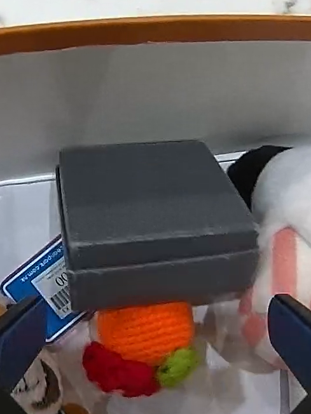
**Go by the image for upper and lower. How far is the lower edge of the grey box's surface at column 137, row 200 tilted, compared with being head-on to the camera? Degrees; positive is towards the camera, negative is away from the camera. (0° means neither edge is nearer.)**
53

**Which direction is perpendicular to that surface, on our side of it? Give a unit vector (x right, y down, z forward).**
(0.01, -0.79, -0.61)

